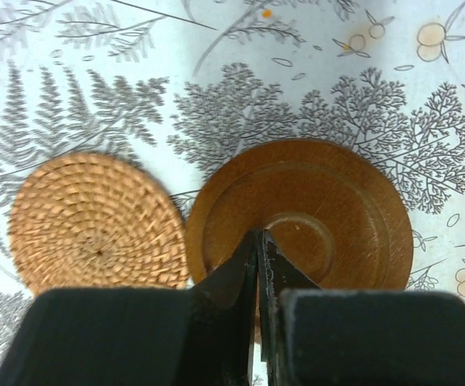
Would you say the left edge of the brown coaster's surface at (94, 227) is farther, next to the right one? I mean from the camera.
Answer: yes
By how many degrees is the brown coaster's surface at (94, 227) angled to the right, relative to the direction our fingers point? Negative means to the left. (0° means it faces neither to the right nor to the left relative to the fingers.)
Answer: -9
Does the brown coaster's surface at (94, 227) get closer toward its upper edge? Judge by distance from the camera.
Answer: yes
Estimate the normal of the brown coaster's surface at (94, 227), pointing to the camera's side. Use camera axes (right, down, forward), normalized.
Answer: [-0.22, 0.23, -0.95]
